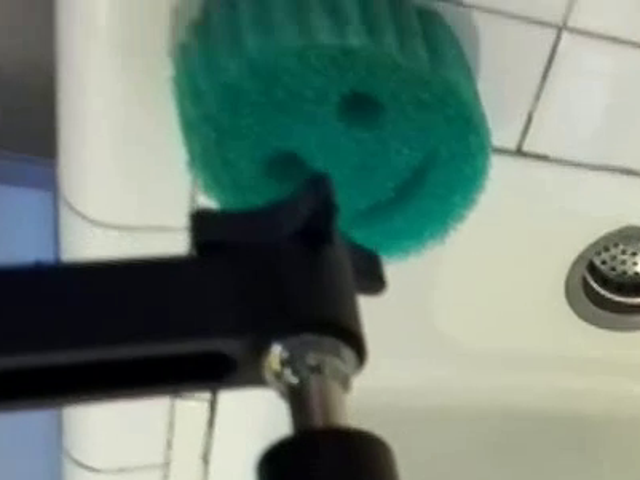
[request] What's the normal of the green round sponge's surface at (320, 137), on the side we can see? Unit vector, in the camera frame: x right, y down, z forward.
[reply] x=0.10, y=0.66, z=-0.74
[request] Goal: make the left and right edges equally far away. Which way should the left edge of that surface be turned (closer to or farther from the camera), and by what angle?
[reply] Turn it farther from the camera by 7 degrees
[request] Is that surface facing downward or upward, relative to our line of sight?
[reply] Downward
